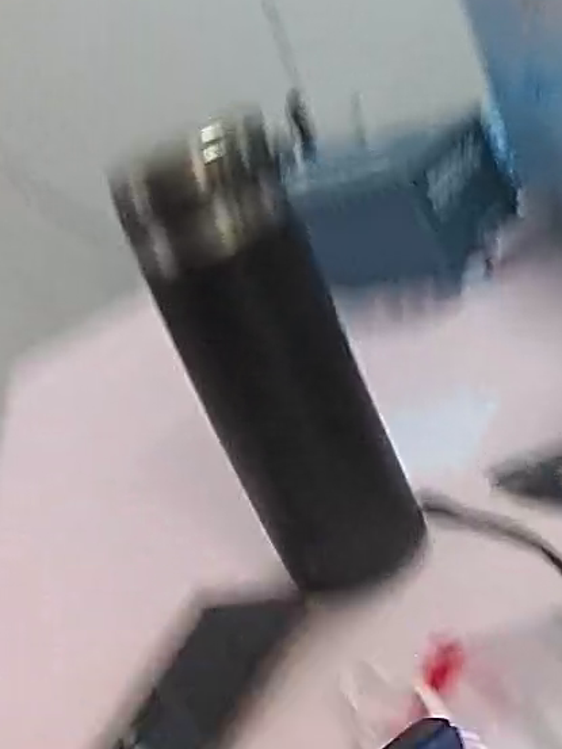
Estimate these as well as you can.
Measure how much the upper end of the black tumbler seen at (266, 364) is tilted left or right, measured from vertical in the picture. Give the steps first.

Ends: upper (172, 142); lower (372, 583)
Result: Left by 24°.

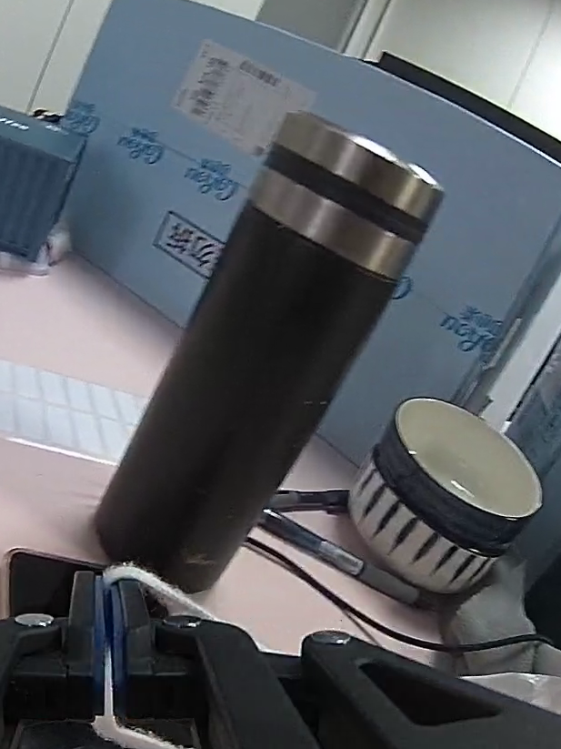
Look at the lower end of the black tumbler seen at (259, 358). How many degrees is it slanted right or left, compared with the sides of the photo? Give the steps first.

Ends: lower (143, 576); upper (364, 137)
Result: Left by 27°.

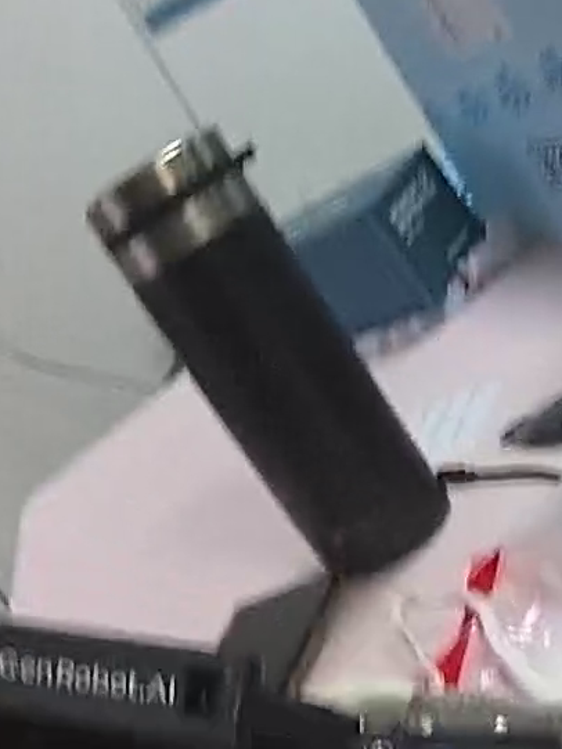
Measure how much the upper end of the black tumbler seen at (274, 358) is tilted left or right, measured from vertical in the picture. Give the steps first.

Ends: upper (149, 159); lower (404, 556)
Result: Left by 33°.

